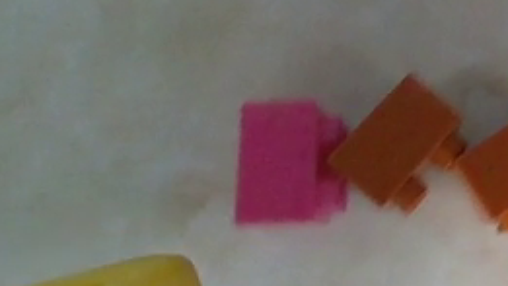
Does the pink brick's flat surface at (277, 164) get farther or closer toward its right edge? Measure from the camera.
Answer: Closer.
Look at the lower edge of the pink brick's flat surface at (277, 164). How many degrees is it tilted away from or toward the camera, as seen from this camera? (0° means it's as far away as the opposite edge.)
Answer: Toward the camera by 6°.
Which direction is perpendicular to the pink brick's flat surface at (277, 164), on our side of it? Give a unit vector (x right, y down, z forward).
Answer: x=-0.21, y=-0.13, z=-0.97
